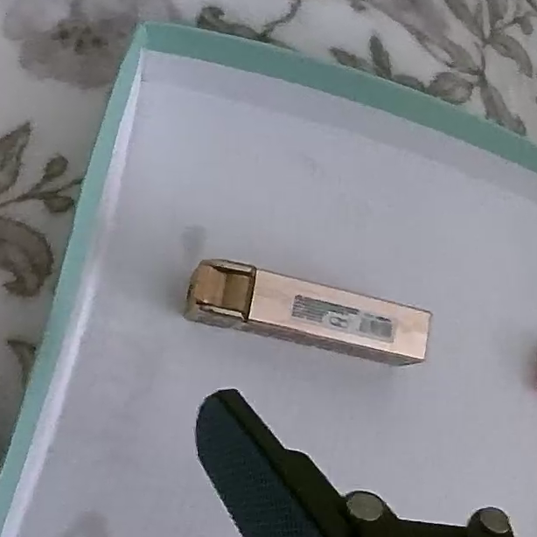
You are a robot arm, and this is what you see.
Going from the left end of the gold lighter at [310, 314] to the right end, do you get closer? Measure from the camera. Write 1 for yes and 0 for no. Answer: 0
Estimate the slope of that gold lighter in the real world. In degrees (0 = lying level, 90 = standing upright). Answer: 2 degrees
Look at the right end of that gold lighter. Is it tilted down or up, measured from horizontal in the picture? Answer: Down
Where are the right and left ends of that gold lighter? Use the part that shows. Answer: [428, 343] and [189, 284]
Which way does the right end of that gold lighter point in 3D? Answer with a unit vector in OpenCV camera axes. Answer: x=0.95, y=0.23, z=0.22
